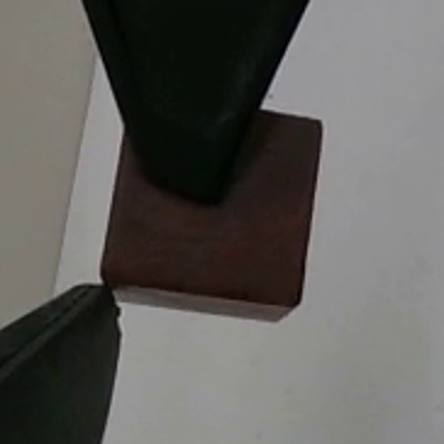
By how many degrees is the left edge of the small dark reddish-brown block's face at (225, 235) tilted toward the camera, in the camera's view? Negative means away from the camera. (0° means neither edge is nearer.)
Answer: 4
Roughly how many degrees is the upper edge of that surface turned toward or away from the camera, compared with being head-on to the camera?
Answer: Away by 5°
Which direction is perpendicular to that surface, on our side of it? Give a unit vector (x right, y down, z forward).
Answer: [0.07, -0.10, -0.99]
